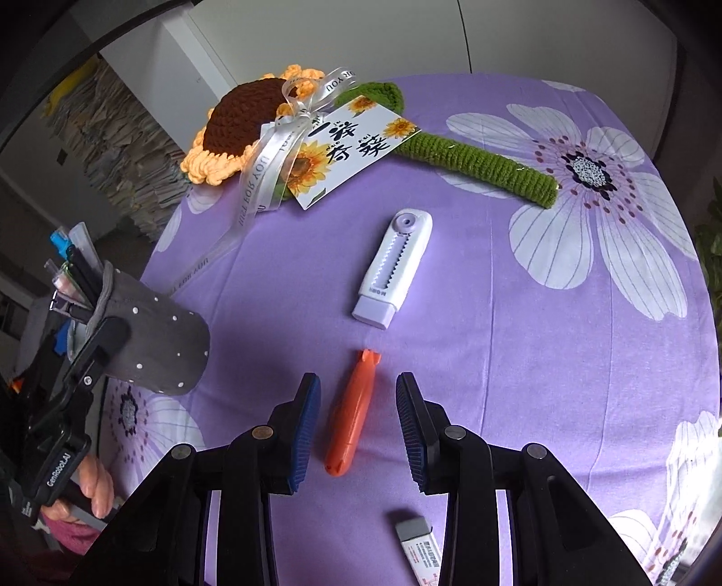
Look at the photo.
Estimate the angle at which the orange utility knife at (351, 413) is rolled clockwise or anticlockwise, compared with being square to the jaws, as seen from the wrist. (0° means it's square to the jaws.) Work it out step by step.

Ends: upper (370, 349); lower (333, 476)
Axis, lower to upper (right, down, forward): (0.27, -0.88, 0.40)
Fingers: (-0.01, -0.20, 0.98)
Result: Clockwise by 19°.

